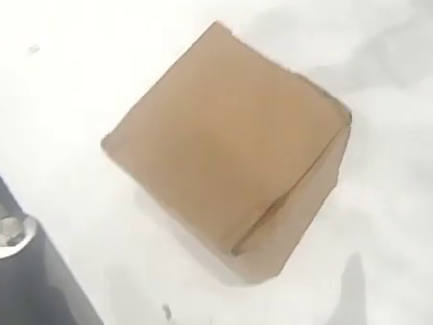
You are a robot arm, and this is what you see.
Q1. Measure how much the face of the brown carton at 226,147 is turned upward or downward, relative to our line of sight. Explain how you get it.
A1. Normal (right, down, forward): [-0.26, -0.31, -0.92]
Result: Up by 20 degrees.

